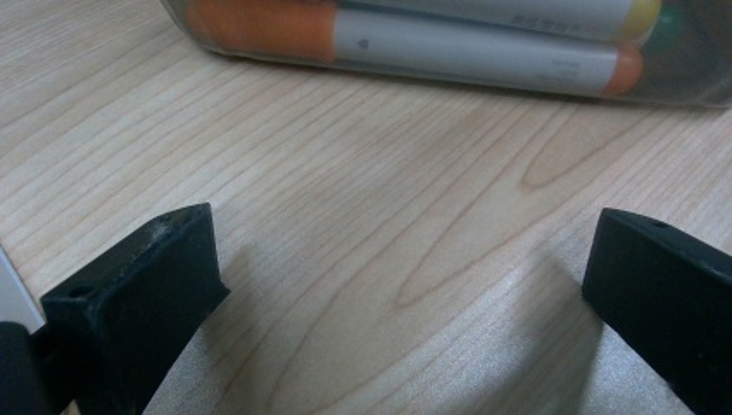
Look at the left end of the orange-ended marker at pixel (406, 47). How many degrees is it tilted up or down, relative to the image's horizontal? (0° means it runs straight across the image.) up by 6 degrees
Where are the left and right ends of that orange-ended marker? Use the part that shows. (185, 24) and (641, 74)
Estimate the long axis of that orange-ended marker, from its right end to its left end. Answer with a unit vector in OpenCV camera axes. (-0.99, -0.12, 0.04)
